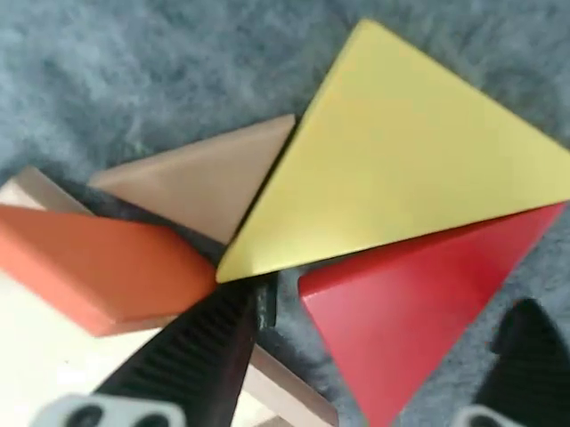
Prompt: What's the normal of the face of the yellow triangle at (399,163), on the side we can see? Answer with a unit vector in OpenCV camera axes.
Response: [0.02, 0.50, -0.87]

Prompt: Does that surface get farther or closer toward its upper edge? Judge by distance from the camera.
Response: closer

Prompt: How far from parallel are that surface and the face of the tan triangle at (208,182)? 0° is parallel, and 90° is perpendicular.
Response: 1°

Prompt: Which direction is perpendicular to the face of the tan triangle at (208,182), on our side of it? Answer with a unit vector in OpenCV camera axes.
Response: [0.03, 0.51, -0.86]

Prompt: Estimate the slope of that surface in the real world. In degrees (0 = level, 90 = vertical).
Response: 3°

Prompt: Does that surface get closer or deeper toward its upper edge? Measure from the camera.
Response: closer

